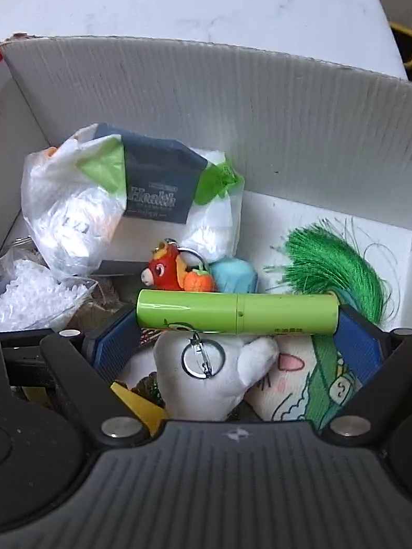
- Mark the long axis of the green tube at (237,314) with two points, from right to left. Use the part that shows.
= (338,315) and (136,309)
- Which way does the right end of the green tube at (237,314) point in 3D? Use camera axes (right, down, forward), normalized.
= [0.99, 0.03, -0.11]
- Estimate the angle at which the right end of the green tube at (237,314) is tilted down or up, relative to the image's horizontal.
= down by 2 degrees
